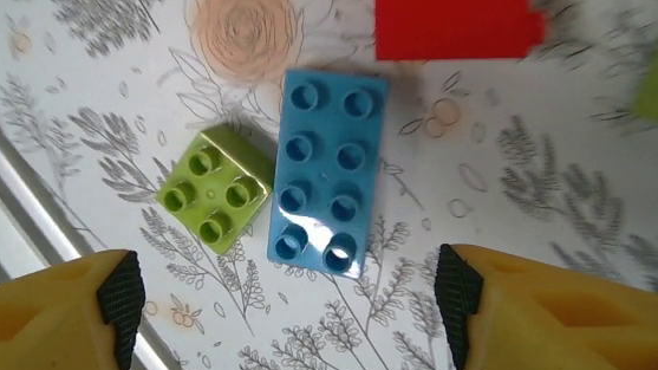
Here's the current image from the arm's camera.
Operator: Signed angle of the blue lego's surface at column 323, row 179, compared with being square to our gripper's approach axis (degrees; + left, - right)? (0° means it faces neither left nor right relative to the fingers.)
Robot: 16
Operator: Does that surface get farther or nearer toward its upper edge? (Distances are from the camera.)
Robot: Nearer
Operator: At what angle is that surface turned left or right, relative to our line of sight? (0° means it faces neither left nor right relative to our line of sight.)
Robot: Left by 10°
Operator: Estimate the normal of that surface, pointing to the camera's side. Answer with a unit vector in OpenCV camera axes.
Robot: (-0.16, 0.28, -0.95)
